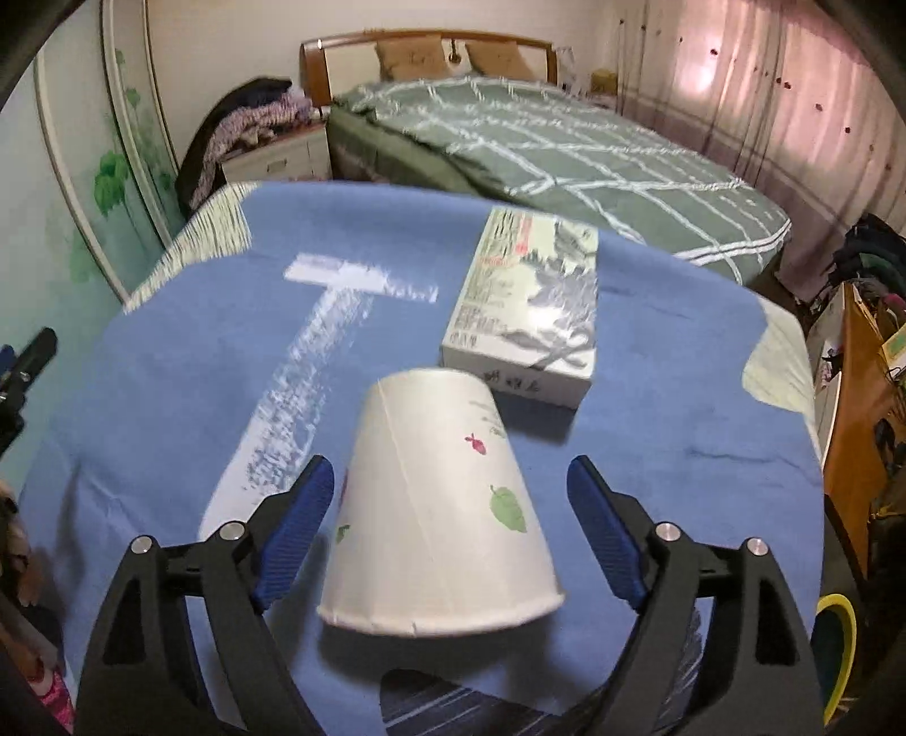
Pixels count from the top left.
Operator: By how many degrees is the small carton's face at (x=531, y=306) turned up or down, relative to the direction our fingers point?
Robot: Up by 44°.
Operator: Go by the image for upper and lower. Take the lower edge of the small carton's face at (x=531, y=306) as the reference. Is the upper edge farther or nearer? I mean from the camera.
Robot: Farther.
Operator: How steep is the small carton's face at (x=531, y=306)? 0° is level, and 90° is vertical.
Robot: 6°.
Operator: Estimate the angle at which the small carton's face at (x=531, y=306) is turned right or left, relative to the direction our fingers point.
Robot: Left by 2°.
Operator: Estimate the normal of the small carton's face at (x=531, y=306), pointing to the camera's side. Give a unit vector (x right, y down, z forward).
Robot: (0.00, -0.50, -0.87)
